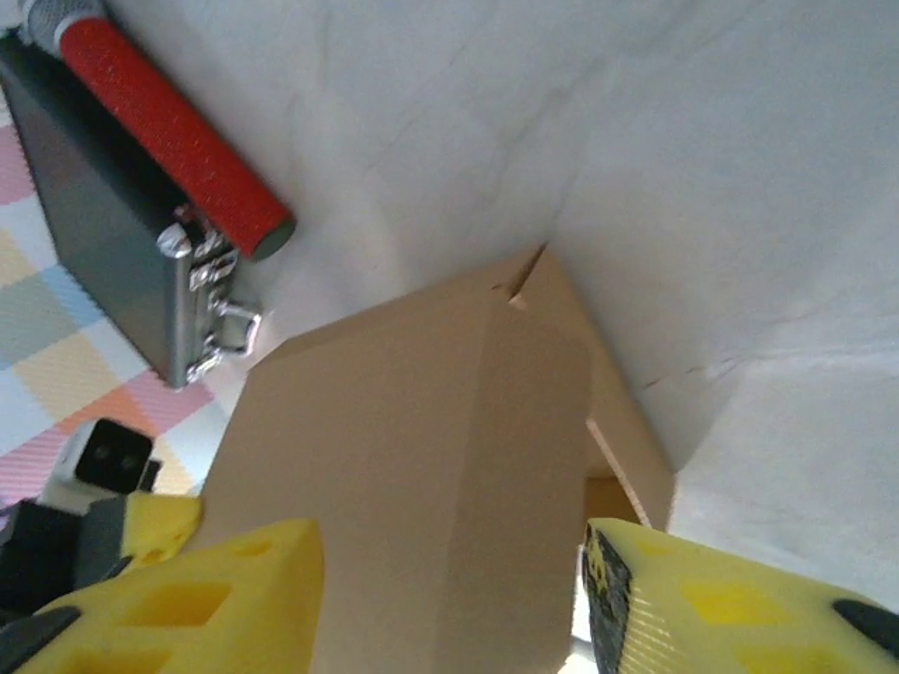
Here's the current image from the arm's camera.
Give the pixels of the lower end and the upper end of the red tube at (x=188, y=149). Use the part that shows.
(x=280, y=246) and (x=71, y=25)
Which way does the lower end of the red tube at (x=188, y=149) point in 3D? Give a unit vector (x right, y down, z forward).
(0.69, 0.73, 0.00)
